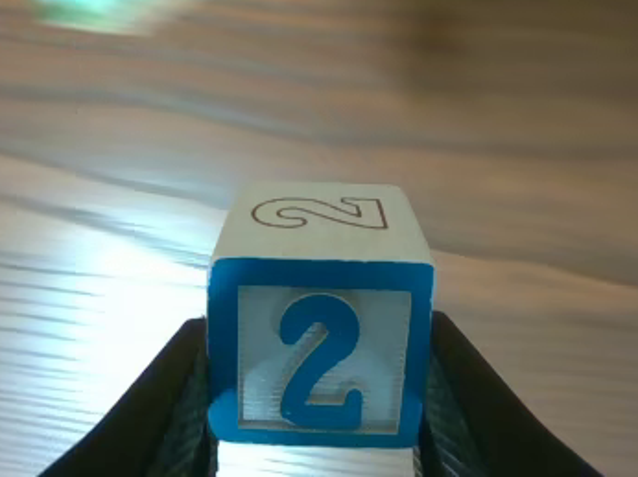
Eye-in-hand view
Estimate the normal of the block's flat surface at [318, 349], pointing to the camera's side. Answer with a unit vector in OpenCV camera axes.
x=0.03, y=0.24, z=-0.97
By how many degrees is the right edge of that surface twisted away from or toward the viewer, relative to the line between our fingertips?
Away from the viewer by 1 degree
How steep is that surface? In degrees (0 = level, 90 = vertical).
9 degrees
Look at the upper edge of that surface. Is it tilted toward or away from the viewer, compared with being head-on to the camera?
Toward the viewer
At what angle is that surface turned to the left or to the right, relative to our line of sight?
To the right by 2 degrees
